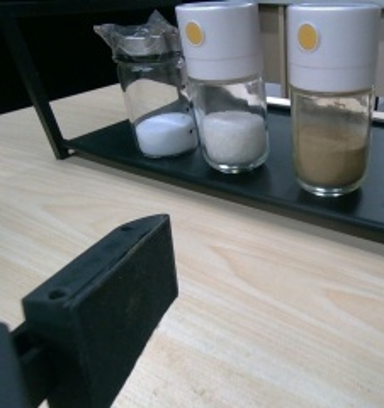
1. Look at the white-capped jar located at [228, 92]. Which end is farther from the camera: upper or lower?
lower
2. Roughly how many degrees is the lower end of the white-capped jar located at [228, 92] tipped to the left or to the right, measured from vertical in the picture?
right by 8 degrees
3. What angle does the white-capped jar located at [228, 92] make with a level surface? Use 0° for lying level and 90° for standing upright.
86 degrees
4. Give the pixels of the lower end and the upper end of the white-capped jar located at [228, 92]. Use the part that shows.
[240, 172] and [215, 2]
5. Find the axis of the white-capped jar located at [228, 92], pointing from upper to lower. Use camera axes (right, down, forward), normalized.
x=0.19, y=0.83, z=0.53
